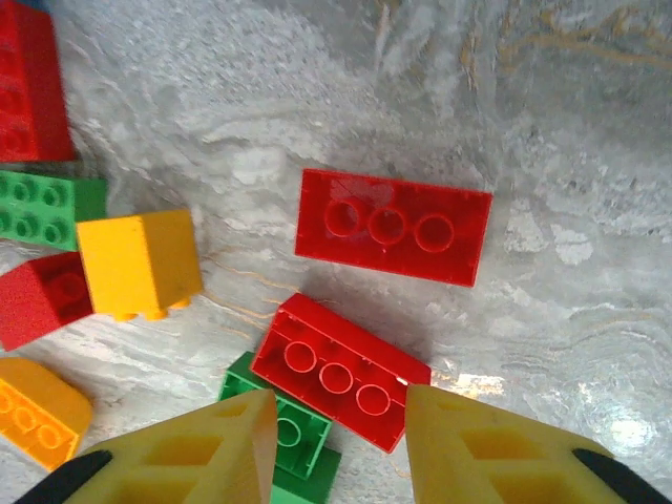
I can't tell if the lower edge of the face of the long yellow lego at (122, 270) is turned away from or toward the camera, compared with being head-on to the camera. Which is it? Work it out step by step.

Normal (right, down, forward): [-0.25, 0.18, -0.95]
Result: Away

